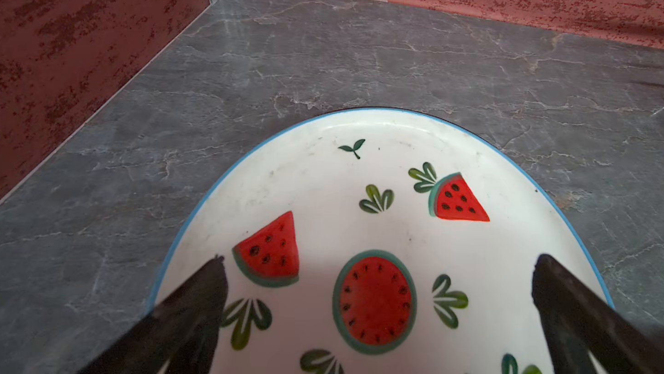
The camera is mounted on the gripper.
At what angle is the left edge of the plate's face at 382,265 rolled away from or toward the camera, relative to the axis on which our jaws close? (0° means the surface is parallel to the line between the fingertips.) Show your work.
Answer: Normal (right, down, forward): x=0.01, y=-0.53, z=-0.85
Line between the fingertips: x=0.99, y=0.01, z=-0.14
Result: Toward the camera by 7°
